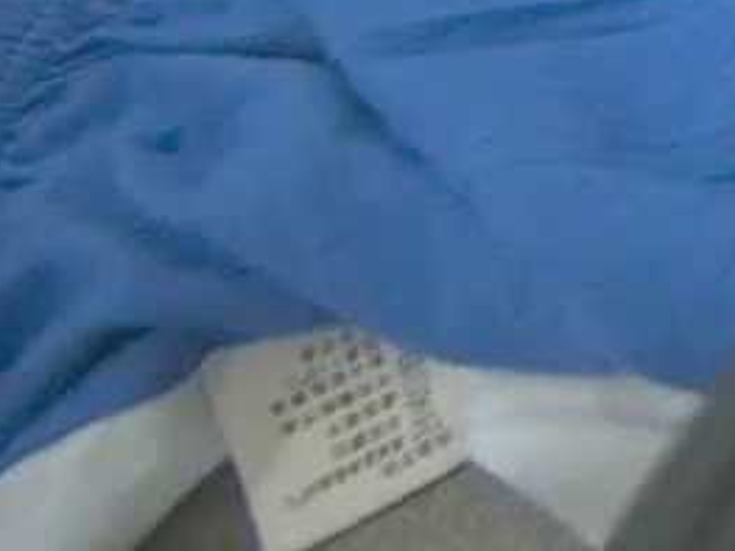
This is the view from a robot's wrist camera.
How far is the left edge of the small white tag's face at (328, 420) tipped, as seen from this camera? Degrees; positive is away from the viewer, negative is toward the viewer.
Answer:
36
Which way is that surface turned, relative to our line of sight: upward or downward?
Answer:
Upward
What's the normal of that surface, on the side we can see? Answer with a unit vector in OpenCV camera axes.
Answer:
(-0.53, -0.40, -0.75)
